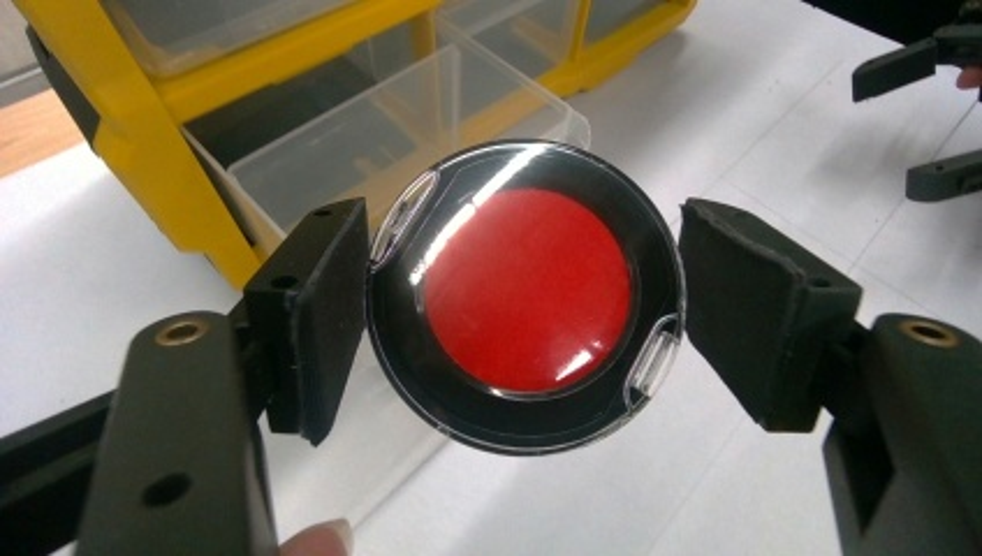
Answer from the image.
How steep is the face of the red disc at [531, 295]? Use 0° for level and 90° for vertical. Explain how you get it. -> Normal (right, down, forward): (0.01, -0.18, -0.98)
Up: (0.05, -0.53, -0.85)
Result: 22 degrees
